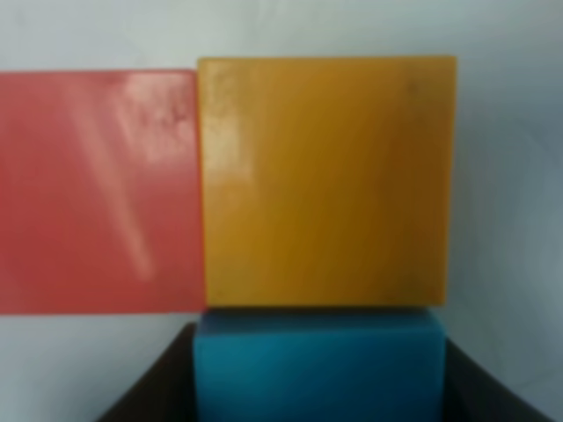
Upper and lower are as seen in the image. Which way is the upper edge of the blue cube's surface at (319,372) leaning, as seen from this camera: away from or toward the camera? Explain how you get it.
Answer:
Normal (right, down, forward): (0.02, 0.20, -0.98)
Result: toward
